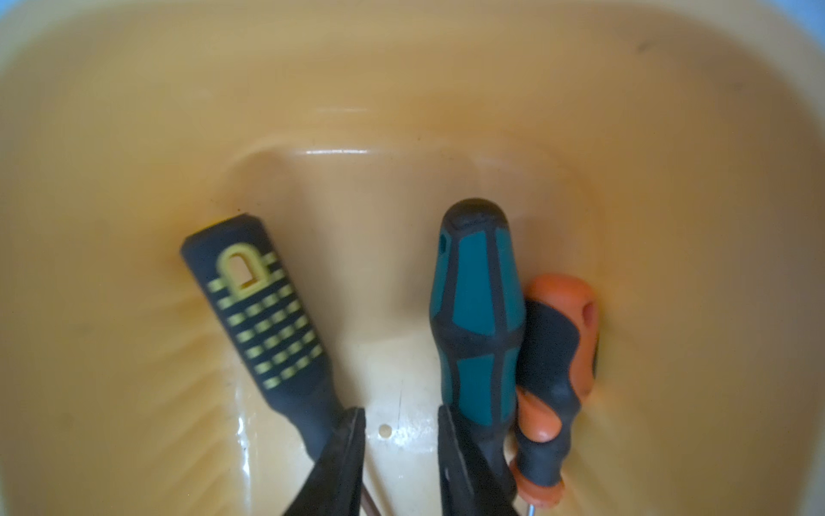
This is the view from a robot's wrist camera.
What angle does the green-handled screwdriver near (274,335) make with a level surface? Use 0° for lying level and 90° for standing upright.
6°
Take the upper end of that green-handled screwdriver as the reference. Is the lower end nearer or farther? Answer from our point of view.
farther
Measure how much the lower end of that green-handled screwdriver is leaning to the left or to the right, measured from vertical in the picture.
to the right by 27°
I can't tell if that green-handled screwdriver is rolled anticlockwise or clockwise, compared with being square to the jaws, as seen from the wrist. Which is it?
anticlockwise
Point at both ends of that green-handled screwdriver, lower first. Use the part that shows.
(332,447) and (216,224)
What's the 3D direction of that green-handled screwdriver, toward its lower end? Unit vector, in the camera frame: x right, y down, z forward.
(0.36, 0.90, 0.24)
